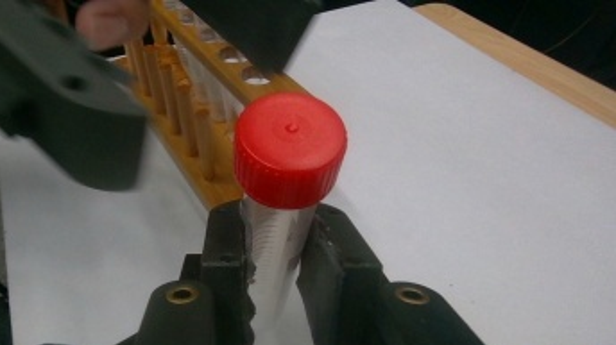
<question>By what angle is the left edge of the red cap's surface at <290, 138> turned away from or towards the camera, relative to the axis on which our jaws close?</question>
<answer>3° towards.</answer>
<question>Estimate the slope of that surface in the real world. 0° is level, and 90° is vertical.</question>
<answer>15°.</answer>
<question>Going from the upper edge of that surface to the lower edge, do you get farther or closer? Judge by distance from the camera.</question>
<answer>Closer.</answer>
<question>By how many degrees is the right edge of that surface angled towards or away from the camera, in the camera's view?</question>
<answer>13° away.</answer>
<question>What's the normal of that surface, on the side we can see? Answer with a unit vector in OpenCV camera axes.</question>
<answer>x=0.22, y=-0.52, z=-0.83</answer>
